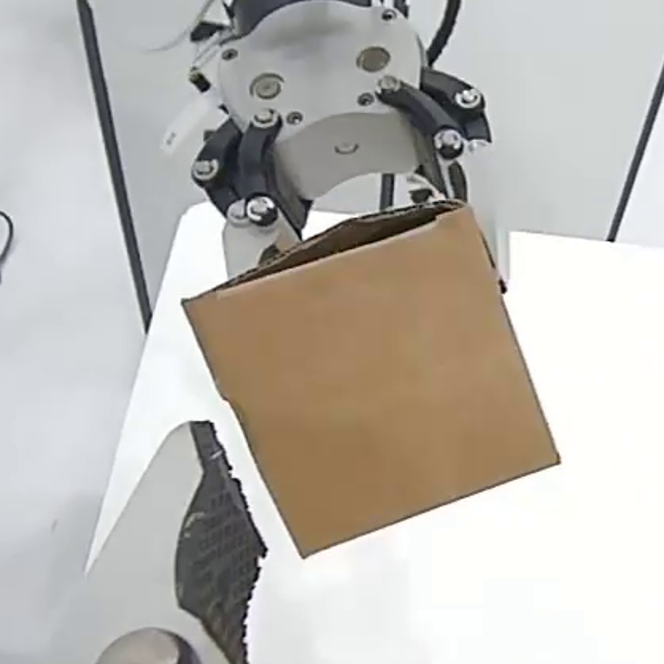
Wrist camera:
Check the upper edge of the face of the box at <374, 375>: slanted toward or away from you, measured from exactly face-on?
Toward me

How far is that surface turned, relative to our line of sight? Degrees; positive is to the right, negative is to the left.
-4

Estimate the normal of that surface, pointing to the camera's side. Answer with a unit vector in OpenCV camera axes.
x=-0.11, y=0.20, z=-0.97

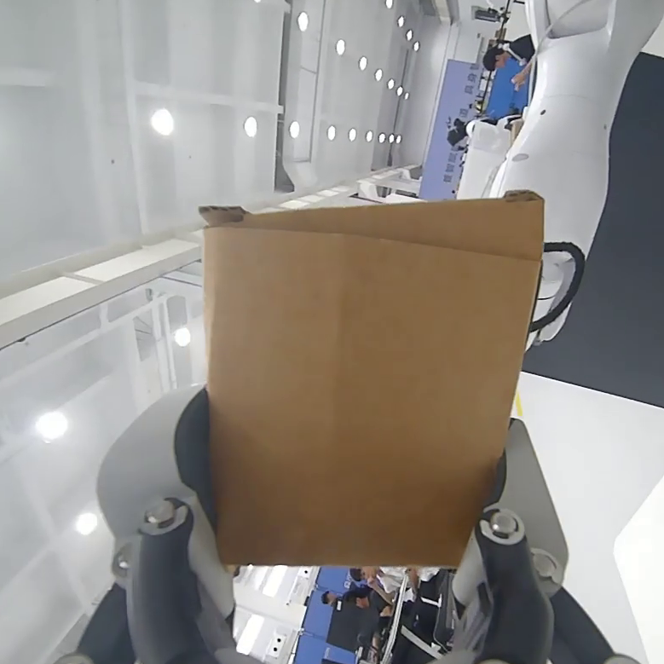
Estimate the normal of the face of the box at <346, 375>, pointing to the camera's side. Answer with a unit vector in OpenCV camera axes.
x=-0.03, y=0.00, z=-1.00

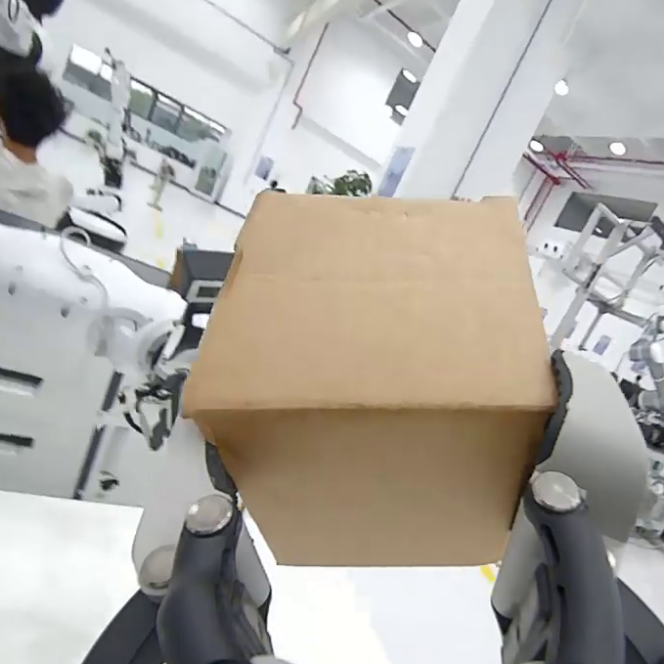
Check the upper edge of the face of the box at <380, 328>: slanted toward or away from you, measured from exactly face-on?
Away from me

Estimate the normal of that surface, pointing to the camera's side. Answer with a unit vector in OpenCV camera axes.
x=-0.10, y=-0.68, z=-0.72

